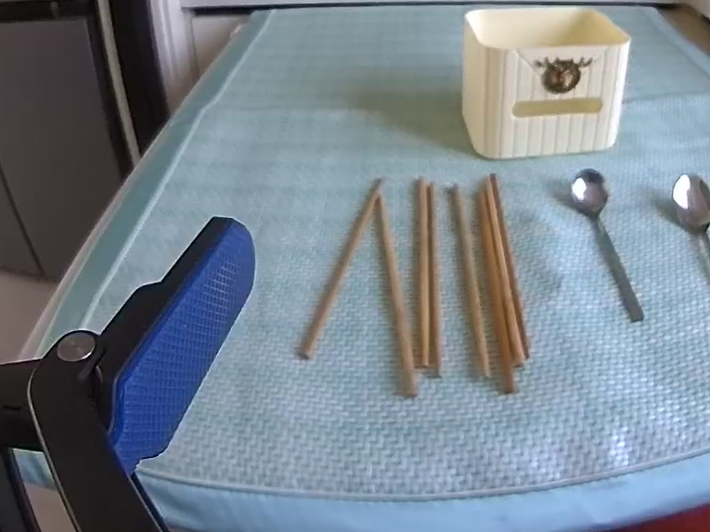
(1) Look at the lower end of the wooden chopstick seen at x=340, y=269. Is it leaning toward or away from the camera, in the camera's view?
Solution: toward the camera
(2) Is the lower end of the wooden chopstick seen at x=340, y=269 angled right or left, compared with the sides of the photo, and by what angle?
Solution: 24° left
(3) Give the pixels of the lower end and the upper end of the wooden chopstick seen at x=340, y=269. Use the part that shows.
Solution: x=302, y=357 and x=380, y=179
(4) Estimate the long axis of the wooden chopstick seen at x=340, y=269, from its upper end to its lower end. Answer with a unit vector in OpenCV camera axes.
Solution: (-0.27, 0.66, -0.70)
